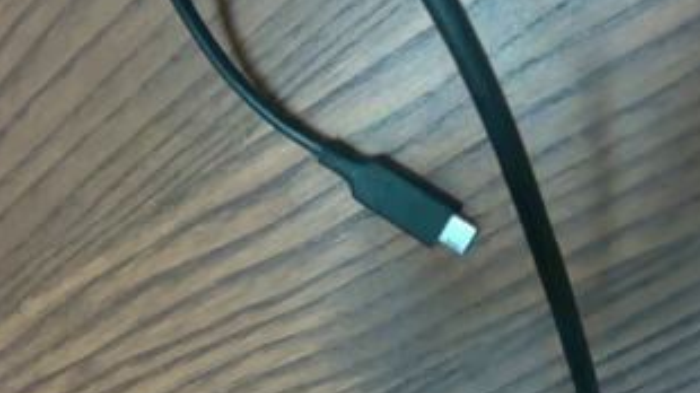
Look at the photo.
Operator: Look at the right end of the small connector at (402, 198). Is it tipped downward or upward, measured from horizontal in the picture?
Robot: down
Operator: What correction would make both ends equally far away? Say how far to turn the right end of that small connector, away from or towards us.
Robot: turn it away from us by 7°
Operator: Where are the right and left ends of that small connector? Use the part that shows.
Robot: (472, 241) and (332, 157)
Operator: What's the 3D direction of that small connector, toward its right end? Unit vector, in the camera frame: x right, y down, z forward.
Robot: (0.84, 0.51, -0.18)
